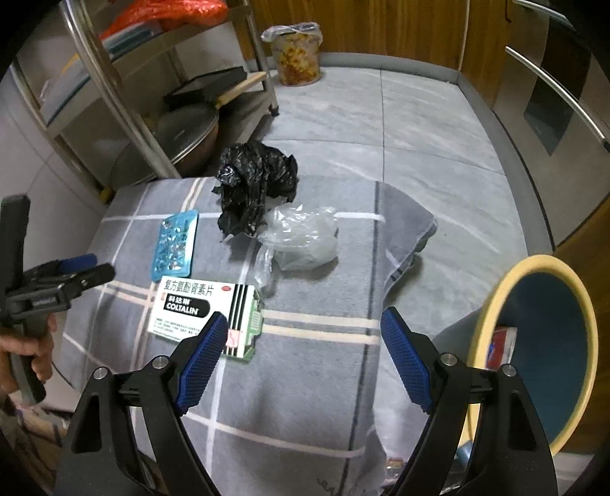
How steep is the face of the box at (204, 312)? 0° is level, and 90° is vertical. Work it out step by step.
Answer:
Normal (right, down, forward): x=-0.15, y=-0.46, z=-0.87
Up: x=-0.14, y=-0.46, z=-0.88
Result: 0°
